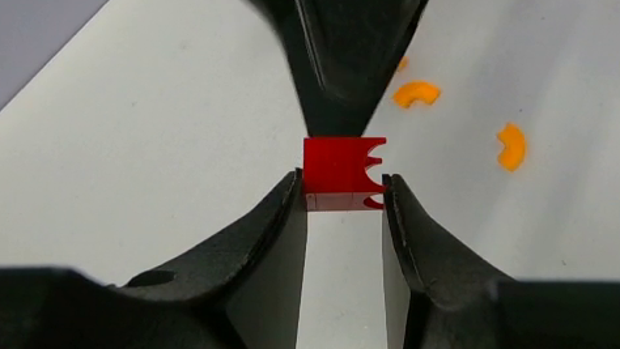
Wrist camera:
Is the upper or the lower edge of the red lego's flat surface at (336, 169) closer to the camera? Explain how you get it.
Normal (right, down, forward): x=-0.15, y=-0.25, z=-0.96
Result: the lower edge
